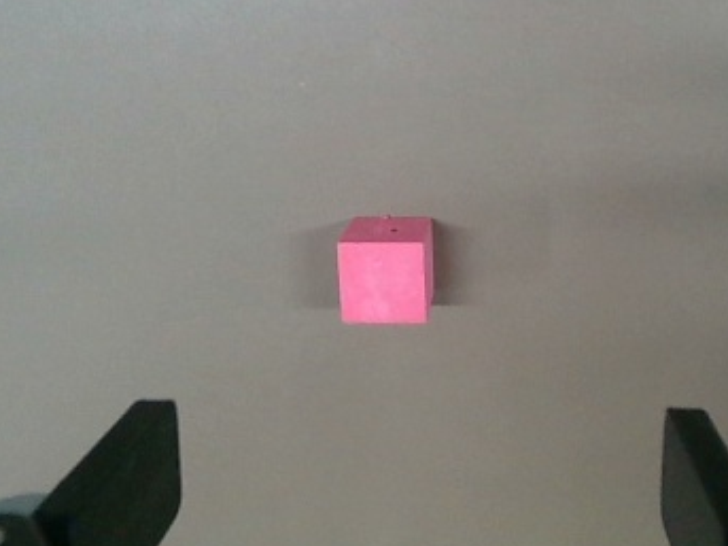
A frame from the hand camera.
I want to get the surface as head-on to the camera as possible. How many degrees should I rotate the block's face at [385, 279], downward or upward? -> turn it upward by 21 degrees
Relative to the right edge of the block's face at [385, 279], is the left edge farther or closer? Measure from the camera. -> farther
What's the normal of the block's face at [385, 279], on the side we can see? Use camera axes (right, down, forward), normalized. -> (-0.17, 0.35, -0.92)
